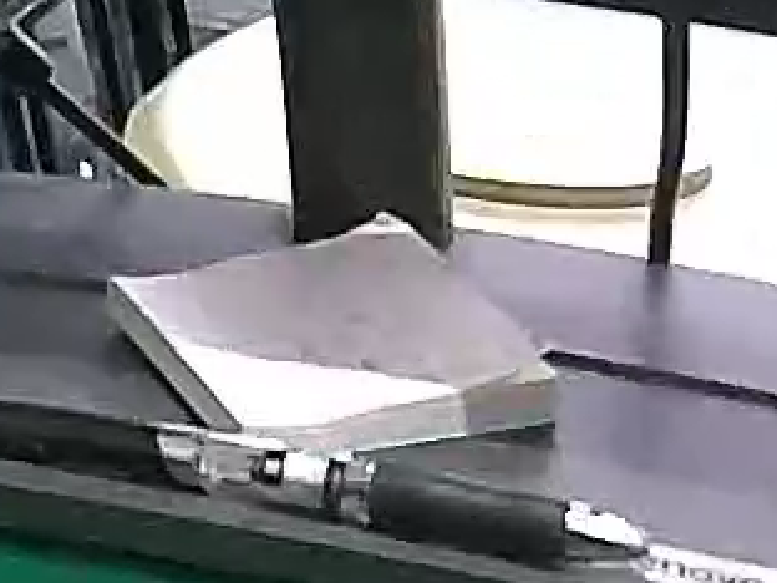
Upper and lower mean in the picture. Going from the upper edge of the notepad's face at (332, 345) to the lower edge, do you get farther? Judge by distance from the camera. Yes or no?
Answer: no
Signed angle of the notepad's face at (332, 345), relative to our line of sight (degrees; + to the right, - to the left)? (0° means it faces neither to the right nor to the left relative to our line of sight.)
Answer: 4
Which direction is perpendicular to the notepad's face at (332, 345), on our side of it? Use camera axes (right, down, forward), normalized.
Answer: (0.04, -0.91, -0.41)
